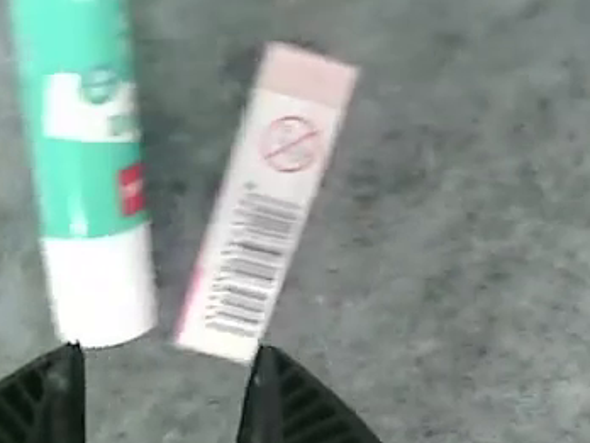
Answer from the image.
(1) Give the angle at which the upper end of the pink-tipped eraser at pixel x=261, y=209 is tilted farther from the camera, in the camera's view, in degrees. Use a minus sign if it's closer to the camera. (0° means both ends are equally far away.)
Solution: -4
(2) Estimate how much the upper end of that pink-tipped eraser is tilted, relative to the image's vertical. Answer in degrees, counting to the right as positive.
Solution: 18
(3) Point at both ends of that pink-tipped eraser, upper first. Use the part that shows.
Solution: x=313, y=52 and x=212, y=358
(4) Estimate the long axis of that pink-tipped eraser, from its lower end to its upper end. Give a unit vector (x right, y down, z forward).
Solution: (0.31, -0.95, -0.07)
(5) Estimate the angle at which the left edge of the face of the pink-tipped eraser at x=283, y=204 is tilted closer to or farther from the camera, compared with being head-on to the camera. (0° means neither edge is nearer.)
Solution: 15 deg closer to the camera
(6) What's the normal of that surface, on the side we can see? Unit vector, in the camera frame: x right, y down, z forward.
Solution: (0.27, 0.15, -0.95)
